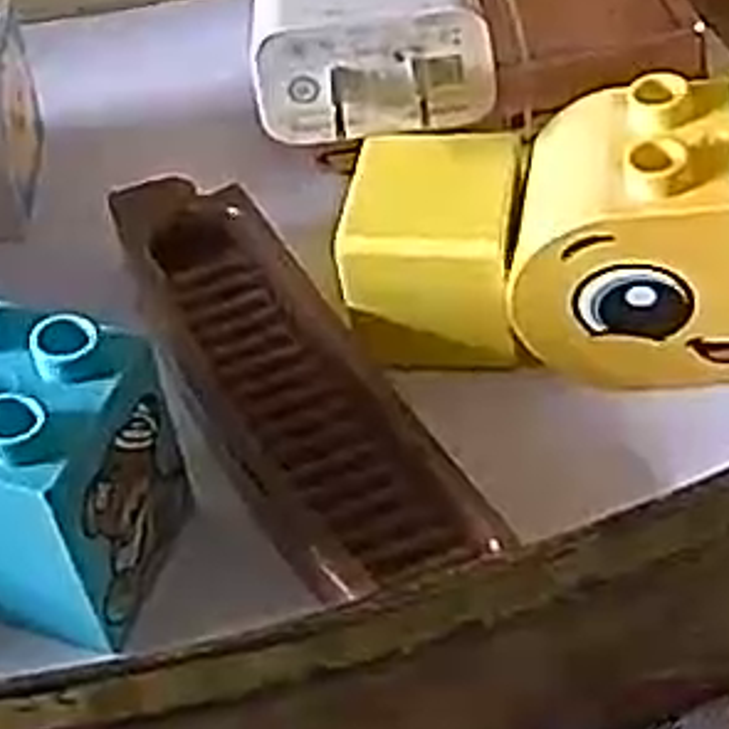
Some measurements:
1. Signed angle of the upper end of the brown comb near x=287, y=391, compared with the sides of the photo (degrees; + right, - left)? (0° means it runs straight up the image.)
-32
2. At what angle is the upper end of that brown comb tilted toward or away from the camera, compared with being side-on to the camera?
away by 43 deg
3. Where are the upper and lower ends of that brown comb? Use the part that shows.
x=158, y=175 and x=426, y=599
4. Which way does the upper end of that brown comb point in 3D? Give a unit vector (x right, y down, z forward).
(-0.41, -0.63, 0.66)
